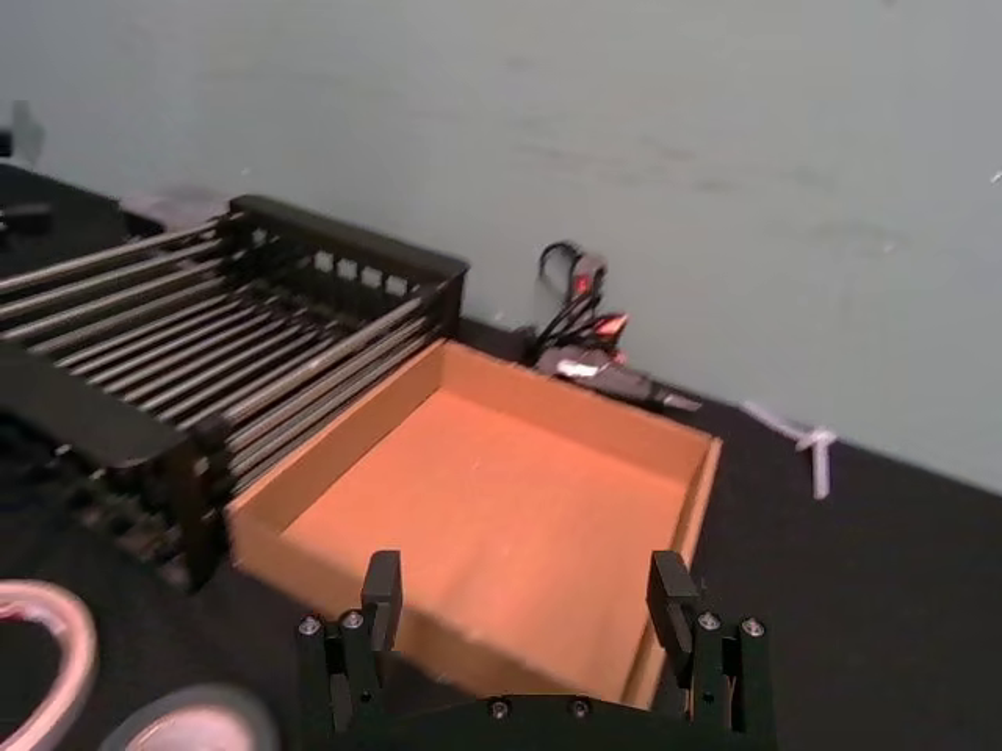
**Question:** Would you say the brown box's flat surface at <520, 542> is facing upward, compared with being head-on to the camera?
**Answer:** Yes

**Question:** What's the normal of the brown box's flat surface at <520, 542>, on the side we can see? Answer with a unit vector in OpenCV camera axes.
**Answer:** x=0.13, y=-0.84, z=-0.53

